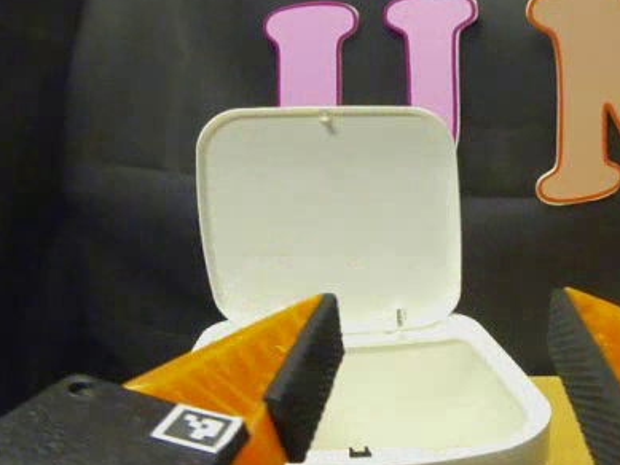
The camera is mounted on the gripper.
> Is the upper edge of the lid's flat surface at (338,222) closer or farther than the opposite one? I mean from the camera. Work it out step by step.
Normal (right, down, forward): [-0.04, 0.33, -0.94]
Result: closer
